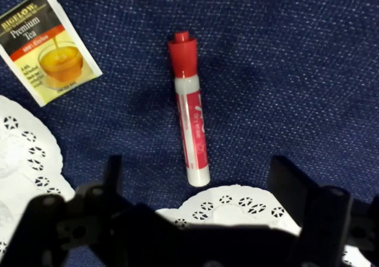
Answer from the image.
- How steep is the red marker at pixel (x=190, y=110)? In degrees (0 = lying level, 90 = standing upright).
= 4°
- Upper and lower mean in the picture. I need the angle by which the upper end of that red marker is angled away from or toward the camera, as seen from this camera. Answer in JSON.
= {"direction": "toward", "degrees": 24}
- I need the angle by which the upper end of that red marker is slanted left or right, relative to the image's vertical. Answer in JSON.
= {"direction": "left", "degrees": 8}
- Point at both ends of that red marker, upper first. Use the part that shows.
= (x=179, y=32) and (x=201, y=186)
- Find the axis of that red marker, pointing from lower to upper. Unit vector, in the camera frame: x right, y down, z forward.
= x=-0.13, y=-0.88, z=-0.45
